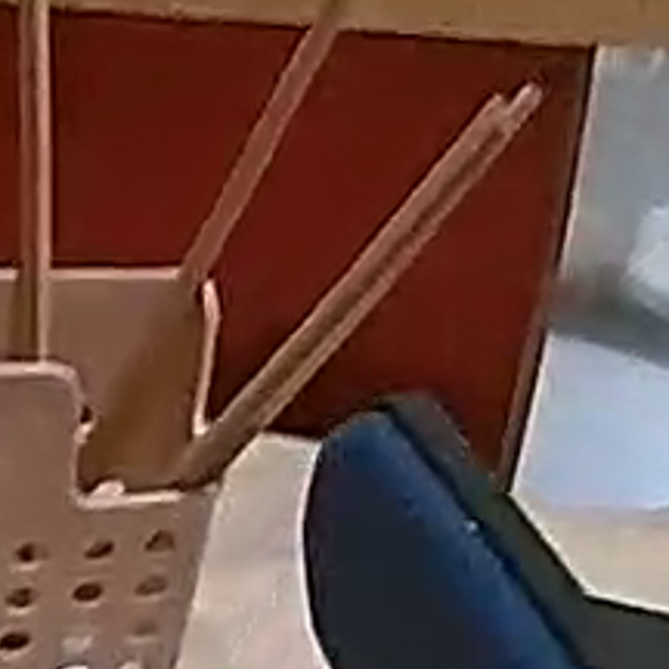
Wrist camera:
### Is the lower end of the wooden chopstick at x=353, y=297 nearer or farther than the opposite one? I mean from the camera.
farther

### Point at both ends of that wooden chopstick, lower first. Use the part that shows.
x=166, y=503 and x=531, y=83

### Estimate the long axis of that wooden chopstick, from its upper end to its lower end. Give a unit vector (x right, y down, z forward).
(-0.57, 0.63, 0.52)

